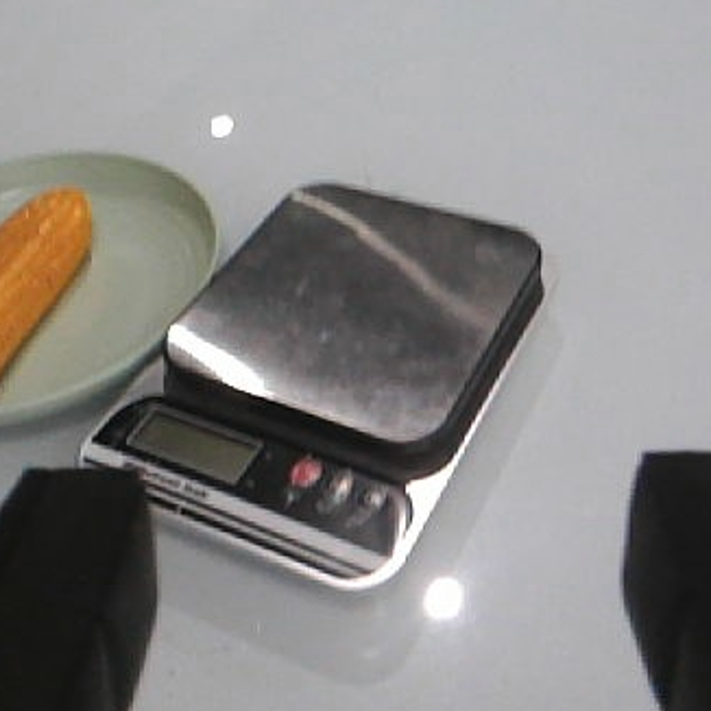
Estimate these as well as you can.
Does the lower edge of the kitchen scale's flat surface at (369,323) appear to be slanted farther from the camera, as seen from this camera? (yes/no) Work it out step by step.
Normal (right, down, forward): (-0.09, -0.70, -0.70)
Result: no
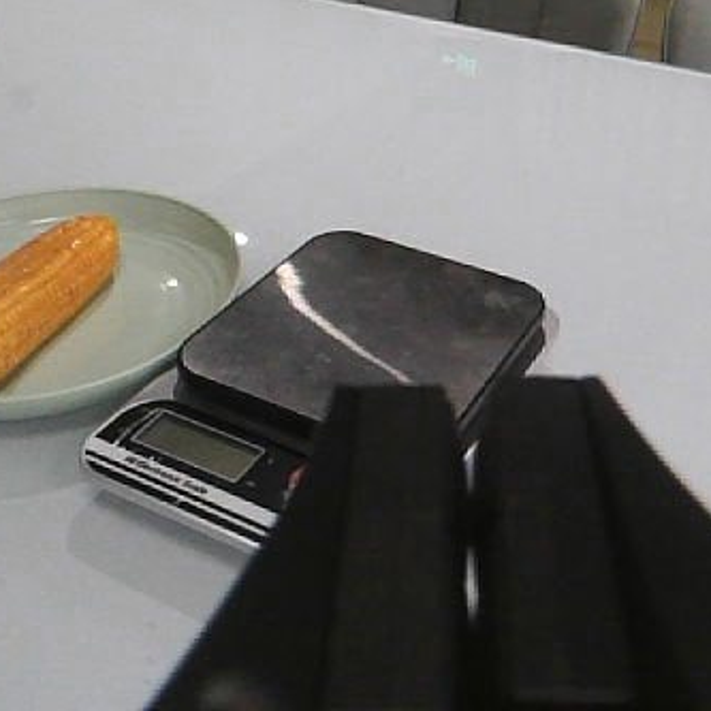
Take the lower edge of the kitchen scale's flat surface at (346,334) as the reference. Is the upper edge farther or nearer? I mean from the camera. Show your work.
Normal (right, down, forward): (-0.01, -0.79, -0.61)
Result: farther
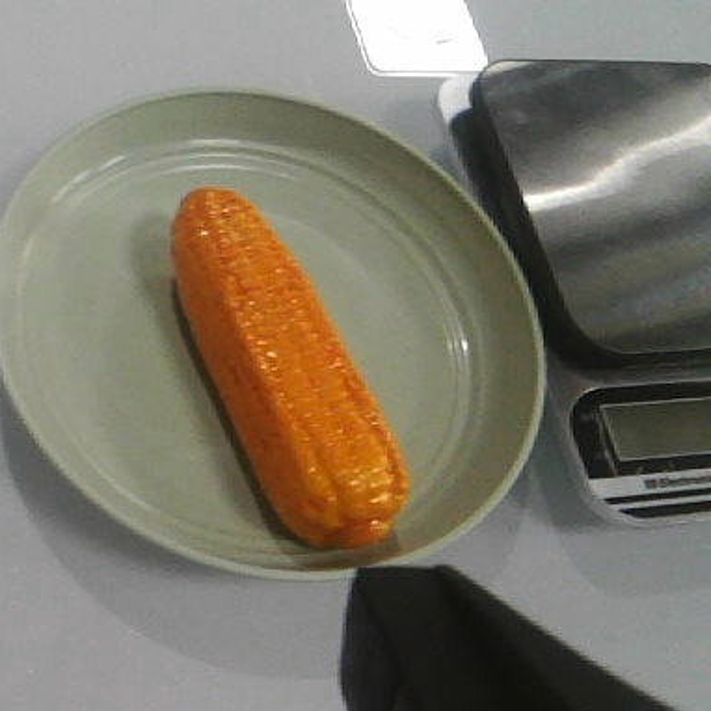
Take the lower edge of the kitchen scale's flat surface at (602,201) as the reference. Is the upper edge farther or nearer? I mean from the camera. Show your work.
Normal (right, down, forward): (0.38, -0.48, -0.79)
Result: farther
